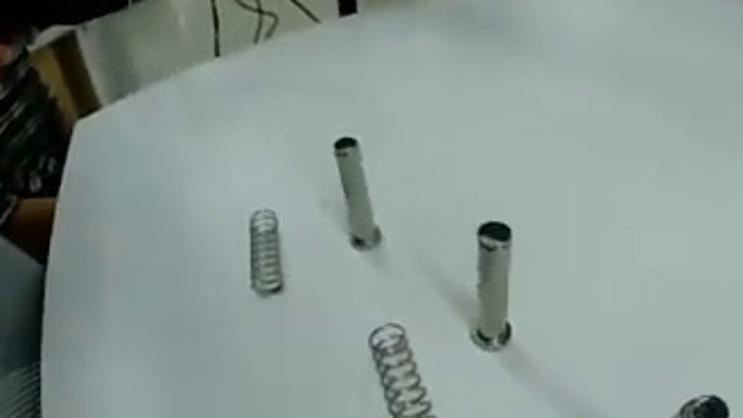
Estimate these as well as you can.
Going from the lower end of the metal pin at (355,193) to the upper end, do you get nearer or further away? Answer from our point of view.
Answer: Nearer.
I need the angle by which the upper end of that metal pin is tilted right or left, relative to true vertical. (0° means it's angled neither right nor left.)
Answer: Right by 1°.
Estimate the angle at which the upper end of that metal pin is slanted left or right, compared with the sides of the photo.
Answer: Left by 11°.
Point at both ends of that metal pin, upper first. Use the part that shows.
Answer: (344,137) and (367,249)
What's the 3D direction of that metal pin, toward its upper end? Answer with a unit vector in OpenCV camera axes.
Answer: (-0.15, -0.78, -0.61)
